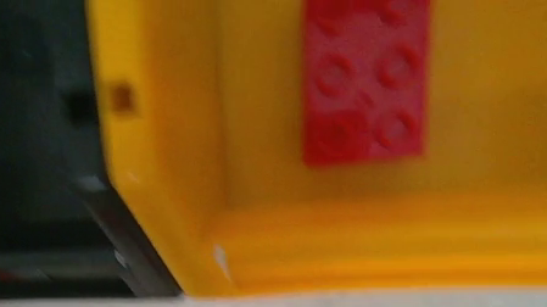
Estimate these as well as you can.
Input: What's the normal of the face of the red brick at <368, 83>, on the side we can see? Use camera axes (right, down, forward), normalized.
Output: (-0.12, 0.02, -0.99)
